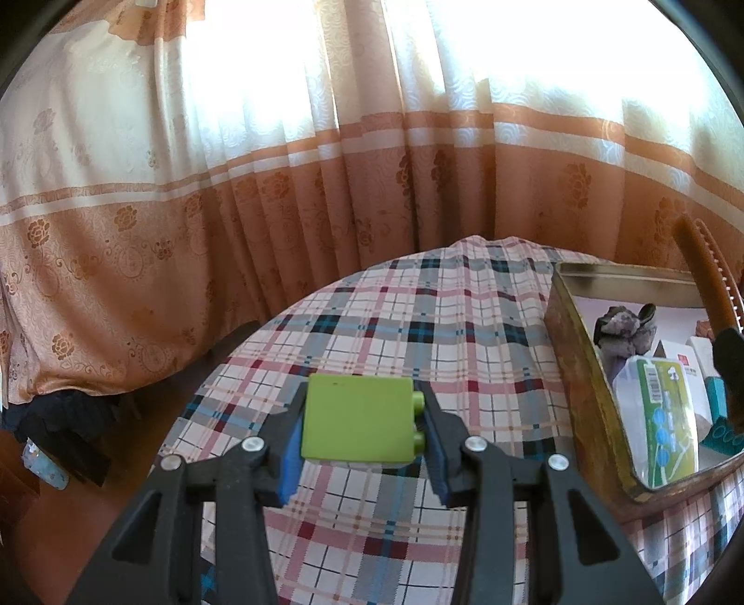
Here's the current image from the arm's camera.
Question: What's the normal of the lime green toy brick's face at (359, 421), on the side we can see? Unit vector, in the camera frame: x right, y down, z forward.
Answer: x=0.01, y=-0.65, z=-0.76

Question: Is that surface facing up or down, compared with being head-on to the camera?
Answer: Up.

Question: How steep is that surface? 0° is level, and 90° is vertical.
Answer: 14 degrees.

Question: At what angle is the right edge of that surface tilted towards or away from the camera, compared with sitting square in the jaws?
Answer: 1 degree towards.

